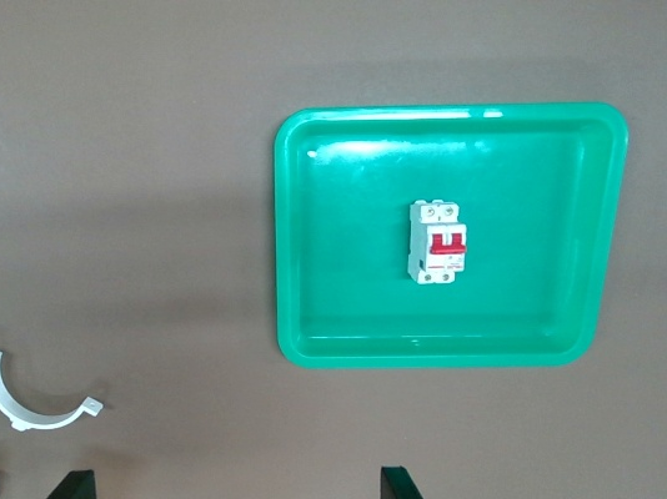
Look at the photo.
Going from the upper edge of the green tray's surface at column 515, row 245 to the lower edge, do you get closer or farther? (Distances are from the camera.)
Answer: Farther.
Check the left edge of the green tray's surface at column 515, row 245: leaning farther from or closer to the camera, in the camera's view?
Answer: Closer.
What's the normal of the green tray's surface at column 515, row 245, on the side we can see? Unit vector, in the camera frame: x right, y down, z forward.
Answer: [0.09, 0.17, -0.98]
